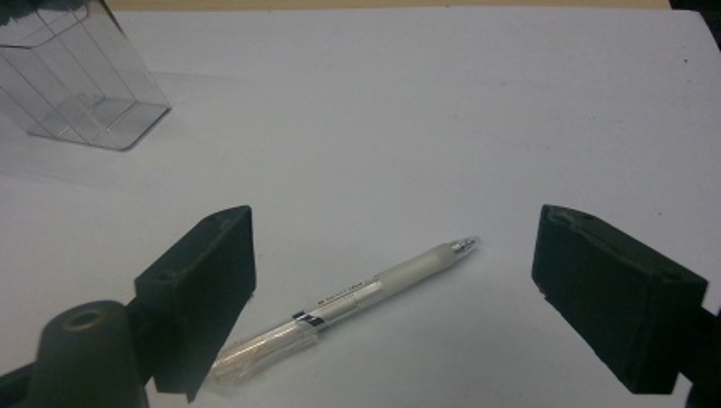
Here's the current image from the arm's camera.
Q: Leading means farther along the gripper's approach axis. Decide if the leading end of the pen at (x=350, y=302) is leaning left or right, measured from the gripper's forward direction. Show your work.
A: Ends: right (x=477, y=236); left (x=210, y=375)
Axis, left to right (right, down, forward): (0.89, -0.43, 0.15)
Fingers: (-0.01, -0.31, 0.95)
Result: right
